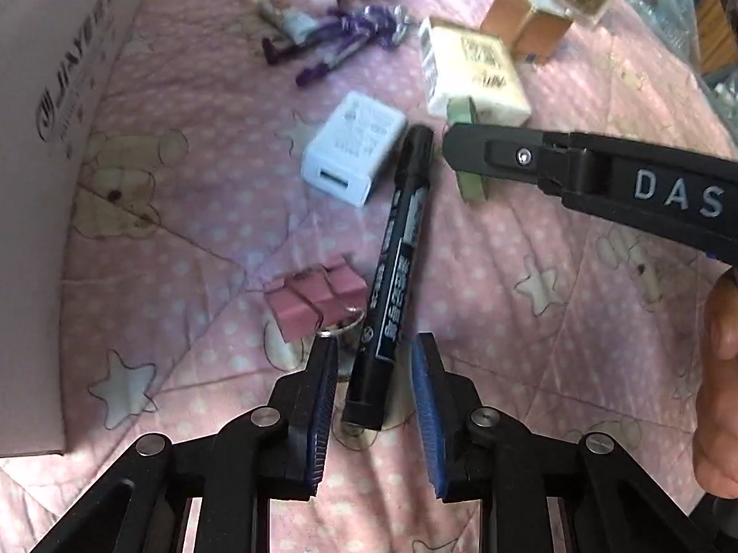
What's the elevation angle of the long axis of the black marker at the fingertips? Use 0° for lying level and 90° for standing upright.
1 degree

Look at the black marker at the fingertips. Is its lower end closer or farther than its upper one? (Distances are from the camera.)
closer

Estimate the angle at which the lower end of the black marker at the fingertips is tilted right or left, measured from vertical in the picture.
12 degrees left

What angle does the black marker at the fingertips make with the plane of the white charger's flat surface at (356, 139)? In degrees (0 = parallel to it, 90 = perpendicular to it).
3 degrees

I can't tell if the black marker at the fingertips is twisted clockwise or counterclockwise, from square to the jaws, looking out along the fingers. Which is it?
clockwise

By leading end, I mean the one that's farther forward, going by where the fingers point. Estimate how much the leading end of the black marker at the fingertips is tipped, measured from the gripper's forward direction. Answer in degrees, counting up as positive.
45

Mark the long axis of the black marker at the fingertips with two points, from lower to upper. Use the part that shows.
(359, 428) and (422, 124)

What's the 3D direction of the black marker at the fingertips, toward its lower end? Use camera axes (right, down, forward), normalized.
[-0.21, 0.89, -0.41]

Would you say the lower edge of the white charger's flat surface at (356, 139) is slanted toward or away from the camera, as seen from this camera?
toward

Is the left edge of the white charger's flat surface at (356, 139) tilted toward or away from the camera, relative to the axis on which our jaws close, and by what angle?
11 degrees toward

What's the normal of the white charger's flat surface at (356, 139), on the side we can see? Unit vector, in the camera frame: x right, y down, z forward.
[0.20, -0.33, -0.92]

